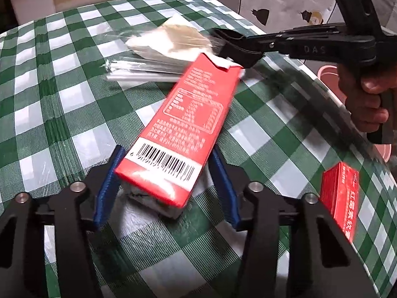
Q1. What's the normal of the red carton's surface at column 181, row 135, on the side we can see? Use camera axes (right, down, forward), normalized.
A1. x=0.23, y=-0.40, z=-0.89

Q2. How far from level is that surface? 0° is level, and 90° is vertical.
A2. 3 deg.

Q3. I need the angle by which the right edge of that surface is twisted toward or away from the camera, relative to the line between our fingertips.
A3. 5 deg away from the camera.

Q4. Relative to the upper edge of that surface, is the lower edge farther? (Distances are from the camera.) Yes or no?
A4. No.

